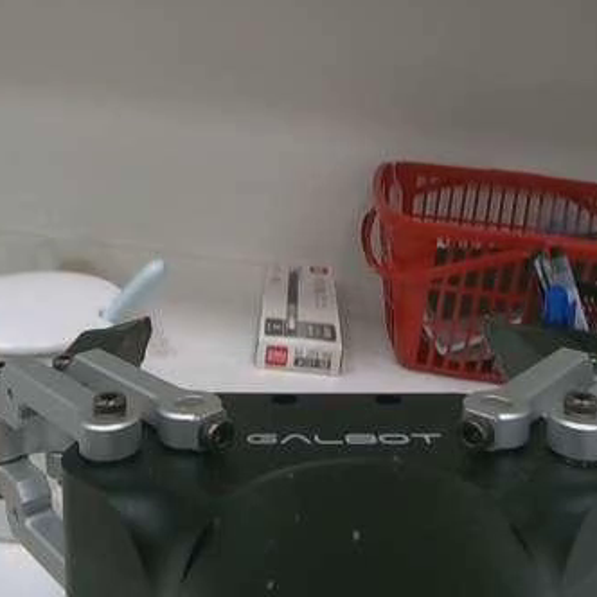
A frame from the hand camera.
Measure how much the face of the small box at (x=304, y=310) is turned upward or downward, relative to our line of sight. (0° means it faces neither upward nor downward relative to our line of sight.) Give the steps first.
Normal (right, down, forward): x=0.09, y=-0.90, z=-0.42
Result: upward by 64°
